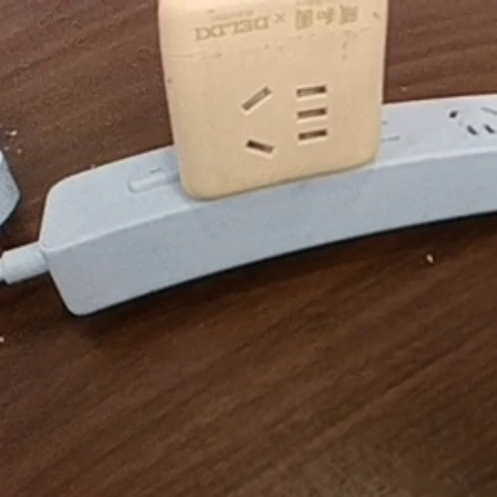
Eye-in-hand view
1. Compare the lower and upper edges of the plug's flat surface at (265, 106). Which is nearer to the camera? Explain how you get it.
Normal (right, down, forward): x=0.18, y=0.55, z=-0.82
Result: the upper edge
